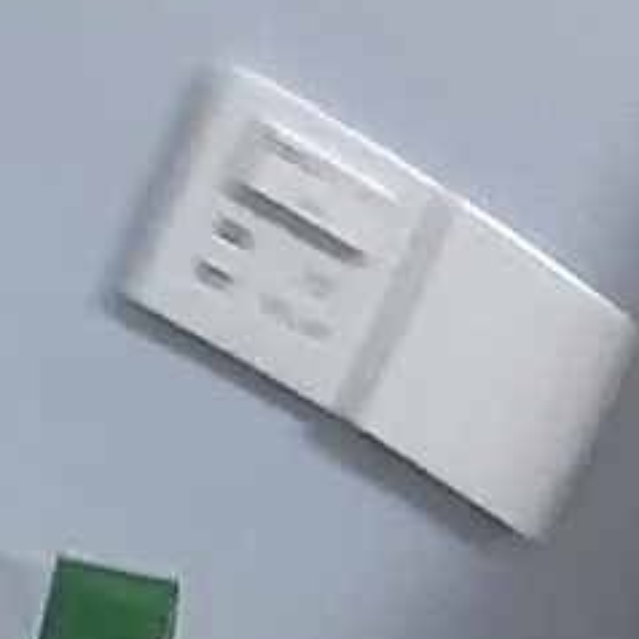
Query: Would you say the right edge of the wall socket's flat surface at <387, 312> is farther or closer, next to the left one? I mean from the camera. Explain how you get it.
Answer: Normal (right, down, forward): [0.22, 0.17, -0.96]
Result: Farther
